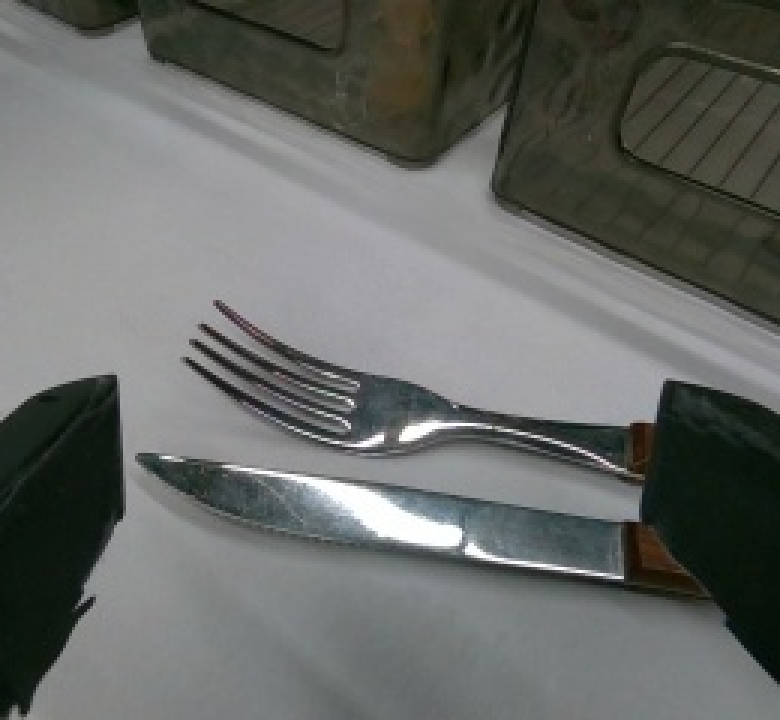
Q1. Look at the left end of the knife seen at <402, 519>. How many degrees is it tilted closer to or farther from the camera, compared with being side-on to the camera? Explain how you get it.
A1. Ends: left <134, 476>; right <707, 566>
Axis, right to left (right, down, forward): x=-0.99, y=-0.12, z=0.05
Result: 0 deg

